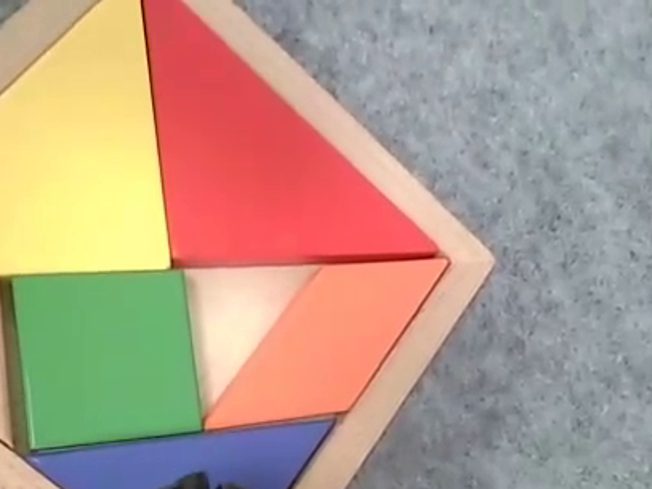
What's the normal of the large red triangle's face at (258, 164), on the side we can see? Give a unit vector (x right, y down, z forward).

x=0.38, y=-0.31, z=-0.87

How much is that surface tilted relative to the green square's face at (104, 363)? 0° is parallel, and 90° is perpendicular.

2 deg

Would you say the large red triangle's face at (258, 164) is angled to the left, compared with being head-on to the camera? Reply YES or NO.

NO

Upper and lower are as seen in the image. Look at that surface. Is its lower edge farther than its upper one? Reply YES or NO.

NO

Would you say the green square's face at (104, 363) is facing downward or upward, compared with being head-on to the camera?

up

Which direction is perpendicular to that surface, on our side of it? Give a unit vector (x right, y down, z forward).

x=0.41, y=-0.30, z=-0.86

